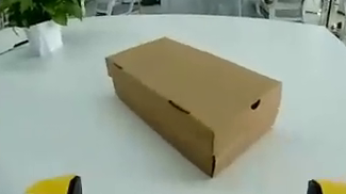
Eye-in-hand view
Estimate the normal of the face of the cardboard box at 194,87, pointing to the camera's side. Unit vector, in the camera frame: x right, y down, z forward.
[-0.07, -0.84, -0.54]
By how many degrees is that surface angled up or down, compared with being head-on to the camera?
Up by 59°
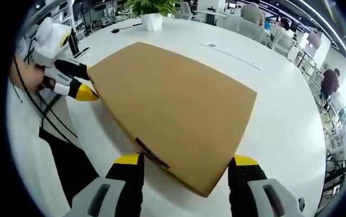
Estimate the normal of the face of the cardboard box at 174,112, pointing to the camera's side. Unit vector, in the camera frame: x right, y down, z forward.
[-0.04, -0.59, -0.81]
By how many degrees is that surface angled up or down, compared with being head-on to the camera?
Up by 34°
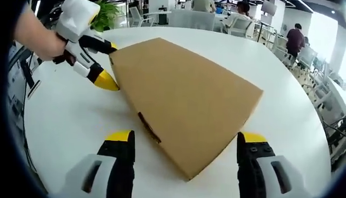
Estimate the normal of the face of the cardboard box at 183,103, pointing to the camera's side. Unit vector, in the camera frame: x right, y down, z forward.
[-0.05, -0.66, -0.75]
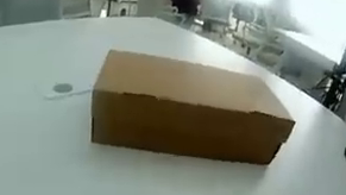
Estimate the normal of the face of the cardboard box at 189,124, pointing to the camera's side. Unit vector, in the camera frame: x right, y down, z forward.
[0.06, 0.52, -0.85]
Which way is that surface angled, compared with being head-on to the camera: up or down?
Down
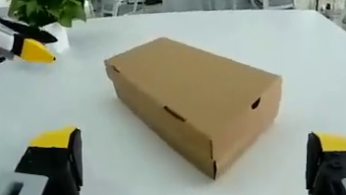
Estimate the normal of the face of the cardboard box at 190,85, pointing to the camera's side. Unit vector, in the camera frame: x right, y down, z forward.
[-0.14, -0.80, -0.58]
